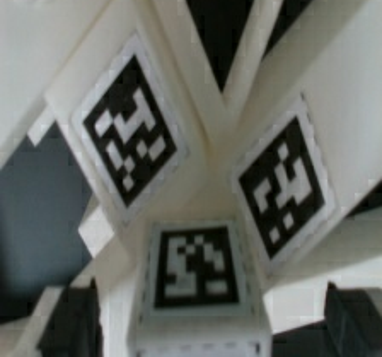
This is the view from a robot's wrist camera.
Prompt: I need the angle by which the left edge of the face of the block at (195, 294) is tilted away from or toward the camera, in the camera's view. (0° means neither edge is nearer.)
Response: 5° away

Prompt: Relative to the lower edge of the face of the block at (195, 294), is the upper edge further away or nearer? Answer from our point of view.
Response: Further away

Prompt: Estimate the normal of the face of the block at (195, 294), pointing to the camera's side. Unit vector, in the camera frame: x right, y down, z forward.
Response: [-0.06, -0.91, -0.42]

